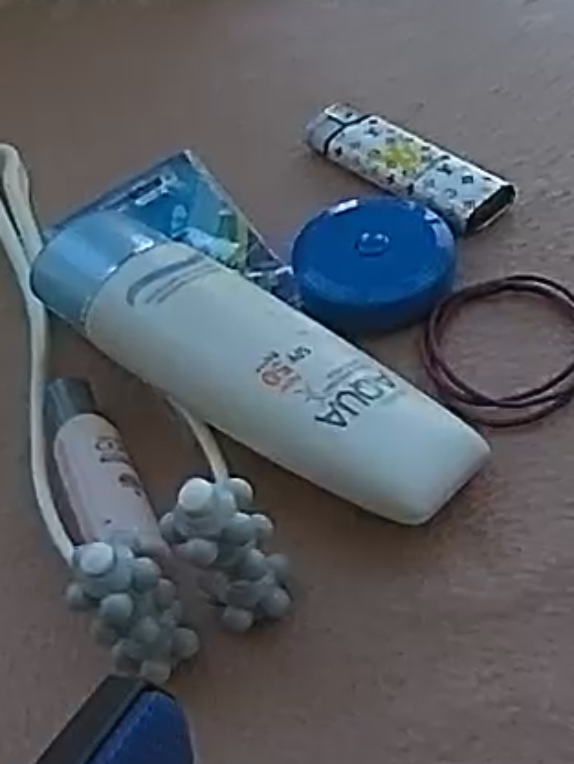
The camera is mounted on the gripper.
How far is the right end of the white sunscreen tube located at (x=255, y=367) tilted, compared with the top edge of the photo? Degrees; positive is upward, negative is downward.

-31

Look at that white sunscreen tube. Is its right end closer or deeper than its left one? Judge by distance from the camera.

closer

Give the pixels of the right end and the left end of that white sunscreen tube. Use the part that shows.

(x=467, y=492) and (x=48, y=236)

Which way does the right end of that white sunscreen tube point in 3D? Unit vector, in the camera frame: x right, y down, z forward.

(0.78, 0.46, -0.43)

